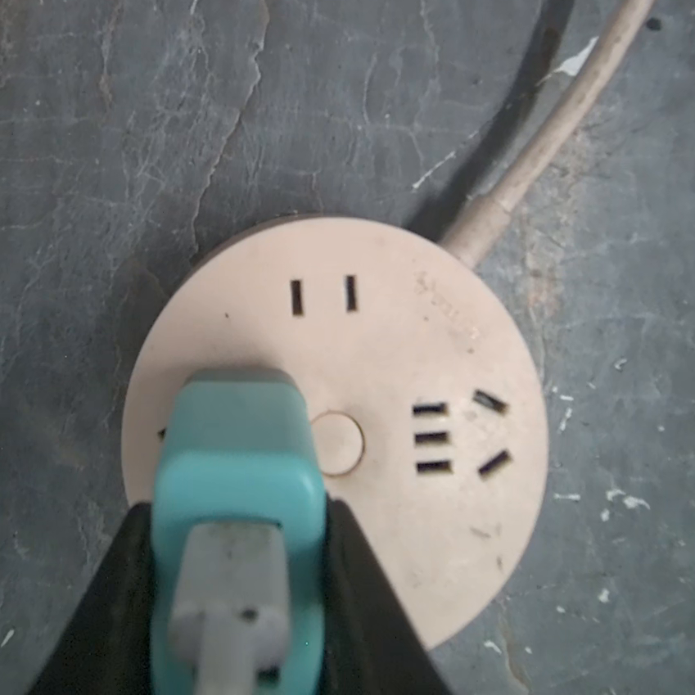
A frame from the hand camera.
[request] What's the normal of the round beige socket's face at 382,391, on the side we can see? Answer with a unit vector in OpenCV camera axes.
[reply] x=0.18, y=0.23, z=-0.96
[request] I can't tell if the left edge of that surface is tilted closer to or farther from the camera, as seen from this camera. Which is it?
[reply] Closer.
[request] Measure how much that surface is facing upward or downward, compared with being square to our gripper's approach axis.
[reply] 26° up.
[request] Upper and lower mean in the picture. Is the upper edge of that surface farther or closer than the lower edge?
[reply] Closer.
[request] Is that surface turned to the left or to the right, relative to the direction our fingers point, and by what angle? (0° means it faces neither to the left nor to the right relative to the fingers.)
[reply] 1° left.
